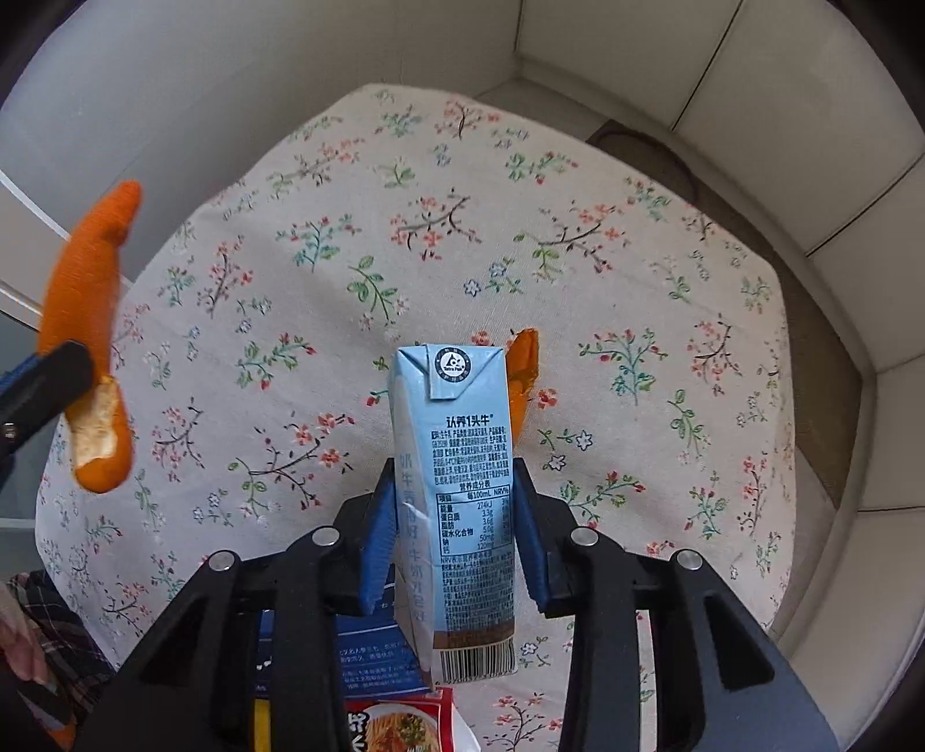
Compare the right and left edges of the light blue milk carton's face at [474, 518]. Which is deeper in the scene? right
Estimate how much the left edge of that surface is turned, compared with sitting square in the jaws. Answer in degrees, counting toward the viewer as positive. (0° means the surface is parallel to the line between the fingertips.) 12
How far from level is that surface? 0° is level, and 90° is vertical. 13 deg
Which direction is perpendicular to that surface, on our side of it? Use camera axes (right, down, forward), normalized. x=0.23, y=-0.14, z=-0.96
